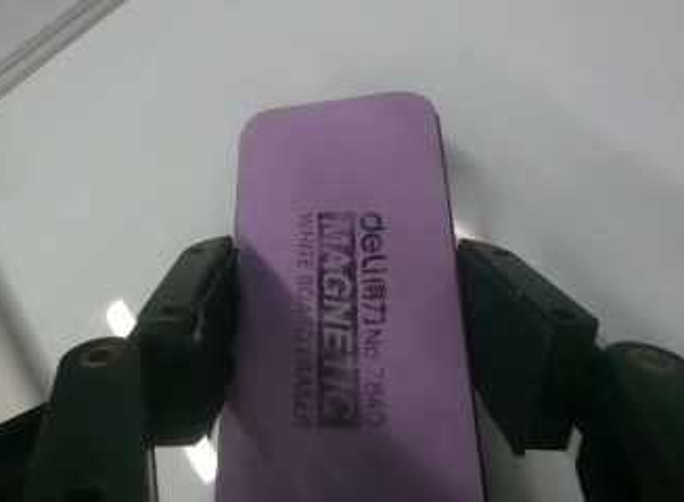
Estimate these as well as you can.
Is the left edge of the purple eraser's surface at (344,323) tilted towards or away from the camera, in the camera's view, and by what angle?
6 degrees away
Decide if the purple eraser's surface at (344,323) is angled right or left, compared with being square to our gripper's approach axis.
left
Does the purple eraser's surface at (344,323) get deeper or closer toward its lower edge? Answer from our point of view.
closer
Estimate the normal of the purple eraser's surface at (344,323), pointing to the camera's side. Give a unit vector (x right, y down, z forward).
x=-0.12, y=-0.33, z=-0.94
